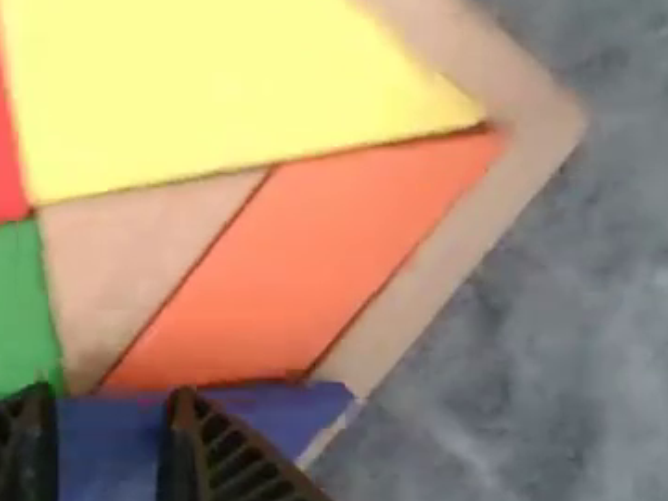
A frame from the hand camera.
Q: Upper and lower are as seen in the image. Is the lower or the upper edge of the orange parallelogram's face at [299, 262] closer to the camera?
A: The upper edge
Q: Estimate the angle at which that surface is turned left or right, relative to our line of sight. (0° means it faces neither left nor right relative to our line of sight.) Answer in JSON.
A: {"direction": "right", "degrees": 16}
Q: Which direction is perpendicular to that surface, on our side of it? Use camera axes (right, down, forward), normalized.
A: (0.31, 0.25, -0.92)
